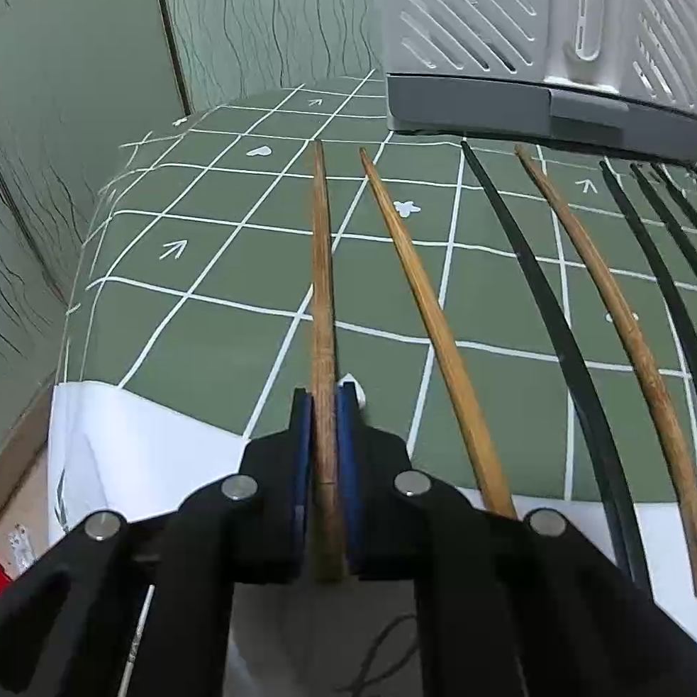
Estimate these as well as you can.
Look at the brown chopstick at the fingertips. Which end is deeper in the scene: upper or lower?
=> upper
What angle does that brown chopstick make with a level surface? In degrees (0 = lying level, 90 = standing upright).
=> 2 deg
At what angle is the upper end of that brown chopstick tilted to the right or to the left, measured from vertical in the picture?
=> 1 deg left
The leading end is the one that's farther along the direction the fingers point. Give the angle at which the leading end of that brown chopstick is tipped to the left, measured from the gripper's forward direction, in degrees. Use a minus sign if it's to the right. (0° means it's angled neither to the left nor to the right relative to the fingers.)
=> 0
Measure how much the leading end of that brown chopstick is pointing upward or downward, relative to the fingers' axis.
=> 27 deg up
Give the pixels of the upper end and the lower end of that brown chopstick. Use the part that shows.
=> (319, 139) and (327, 581)
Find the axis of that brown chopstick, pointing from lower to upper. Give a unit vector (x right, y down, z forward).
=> x=-0.05, y=-0.75, z=0.66
